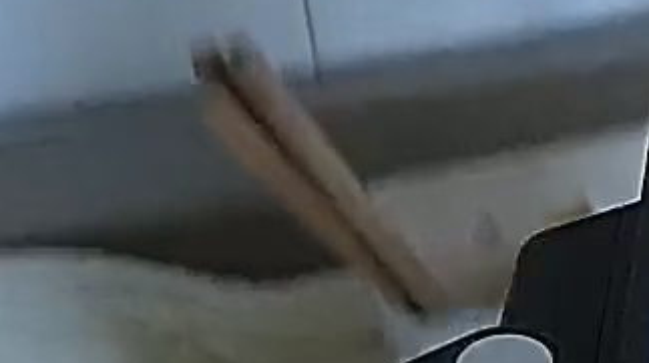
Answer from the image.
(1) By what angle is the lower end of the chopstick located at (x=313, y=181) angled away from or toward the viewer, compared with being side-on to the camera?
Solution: 48 degrees away
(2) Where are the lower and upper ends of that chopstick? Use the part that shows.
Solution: (x=433, y=307) and (x=198, y=50)
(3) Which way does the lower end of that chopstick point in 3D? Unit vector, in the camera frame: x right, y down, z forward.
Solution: x=0.45, y=0.50, z=0.74
